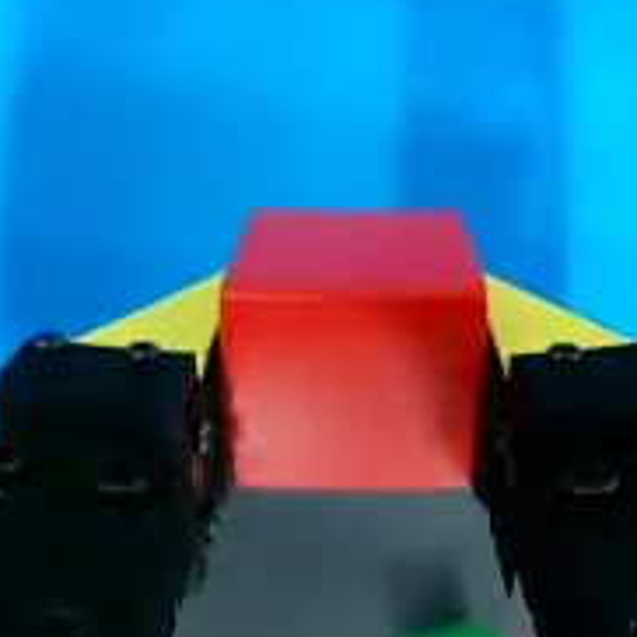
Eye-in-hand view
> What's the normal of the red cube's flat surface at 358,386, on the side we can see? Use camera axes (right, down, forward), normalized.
(-0.02, 0.37, -0.93)
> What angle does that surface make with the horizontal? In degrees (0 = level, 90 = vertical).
27°
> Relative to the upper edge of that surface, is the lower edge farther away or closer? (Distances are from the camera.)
farther away
